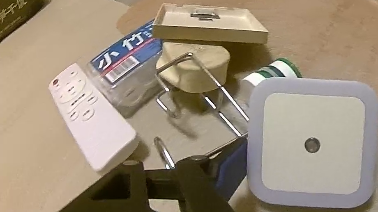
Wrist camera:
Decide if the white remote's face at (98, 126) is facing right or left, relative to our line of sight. left
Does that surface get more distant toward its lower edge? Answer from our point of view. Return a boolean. false
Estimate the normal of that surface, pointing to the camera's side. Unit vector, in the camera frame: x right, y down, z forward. (-0.32, -0.66, -0.68)
